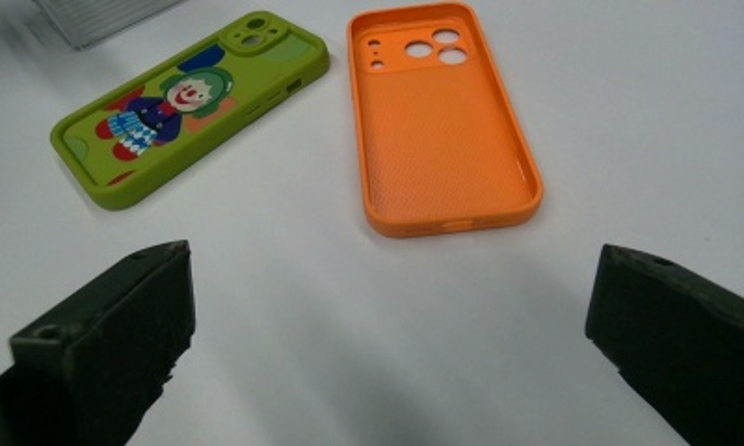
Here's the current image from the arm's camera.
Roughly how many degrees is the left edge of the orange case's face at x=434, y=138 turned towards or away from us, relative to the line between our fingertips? 8 degrees away
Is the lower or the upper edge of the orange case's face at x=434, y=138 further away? upper
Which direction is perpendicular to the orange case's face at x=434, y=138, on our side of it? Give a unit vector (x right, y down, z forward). [-0.08, -0.54, -0.84]
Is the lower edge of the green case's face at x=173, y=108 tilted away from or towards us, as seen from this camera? towards
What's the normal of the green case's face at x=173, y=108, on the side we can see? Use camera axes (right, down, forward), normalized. [-0.06, -0.56, -0.83]
